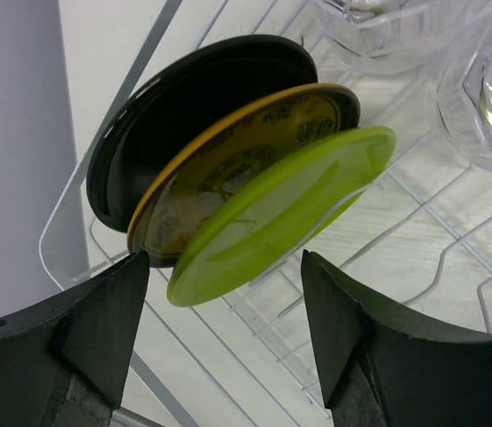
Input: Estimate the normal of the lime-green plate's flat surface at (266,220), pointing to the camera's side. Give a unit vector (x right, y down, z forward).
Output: (0.48, 0.75, -0.46)
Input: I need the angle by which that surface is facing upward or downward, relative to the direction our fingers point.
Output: 10 deg downward
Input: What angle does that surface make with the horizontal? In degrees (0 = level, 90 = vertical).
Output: 67 deg
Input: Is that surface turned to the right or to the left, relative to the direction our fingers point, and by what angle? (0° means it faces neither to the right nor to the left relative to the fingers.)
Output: 29 deg to the right
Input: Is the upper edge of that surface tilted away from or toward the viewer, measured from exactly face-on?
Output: Toward the viewer
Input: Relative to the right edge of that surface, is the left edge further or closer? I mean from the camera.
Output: Closer
